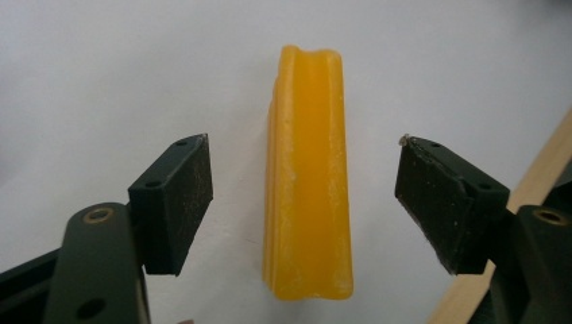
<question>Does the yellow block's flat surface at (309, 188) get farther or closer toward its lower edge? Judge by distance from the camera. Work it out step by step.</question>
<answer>Normal (right, down, forward): x=0.13, y=-0.30, z=-0.95
Result: closer</answer>
